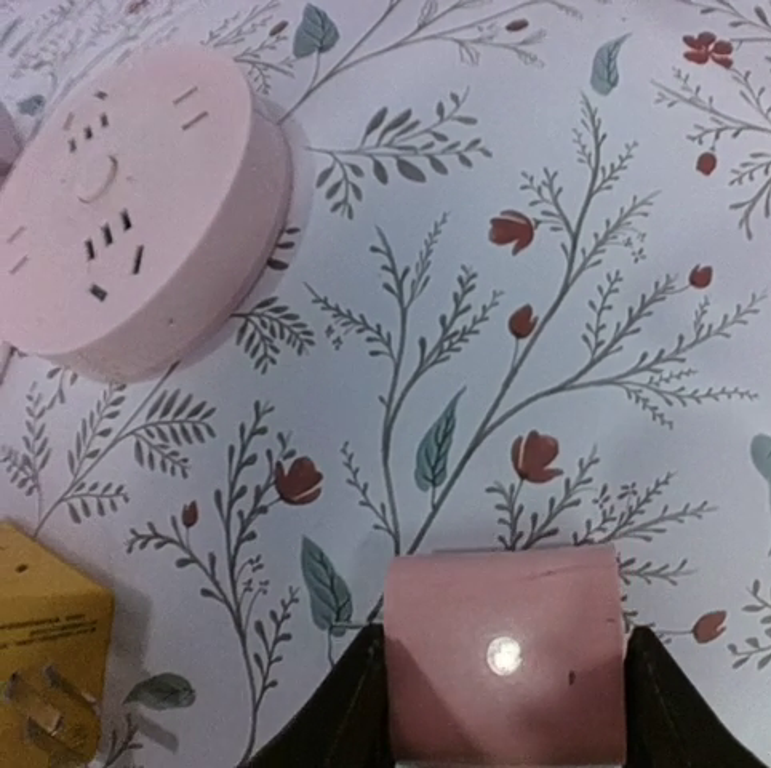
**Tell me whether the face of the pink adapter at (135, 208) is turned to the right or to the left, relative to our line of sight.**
left

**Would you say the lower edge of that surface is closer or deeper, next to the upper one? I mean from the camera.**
closer

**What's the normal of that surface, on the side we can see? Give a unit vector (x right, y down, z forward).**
(-0.23, -0.22, -0.95)

